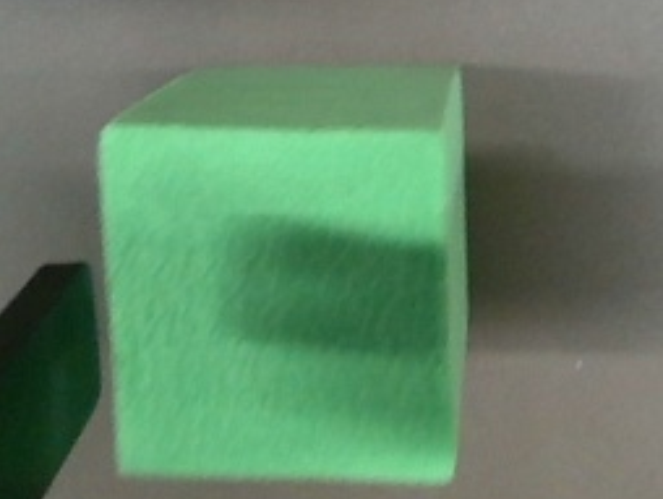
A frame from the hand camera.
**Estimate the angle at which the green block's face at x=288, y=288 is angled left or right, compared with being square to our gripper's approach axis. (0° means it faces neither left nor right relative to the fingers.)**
3 degrees left

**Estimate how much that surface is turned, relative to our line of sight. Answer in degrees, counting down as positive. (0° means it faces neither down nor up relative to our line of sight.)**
22

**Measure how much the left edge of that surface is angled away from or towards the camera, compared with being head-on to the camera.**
13 degrees away from the camera

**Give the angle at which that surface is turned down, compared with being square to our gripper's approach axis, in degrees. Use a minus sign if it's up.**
-6

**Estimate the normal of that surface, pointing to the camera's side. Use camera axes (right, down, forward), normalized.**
[-0.17, 0.34, -0.93]

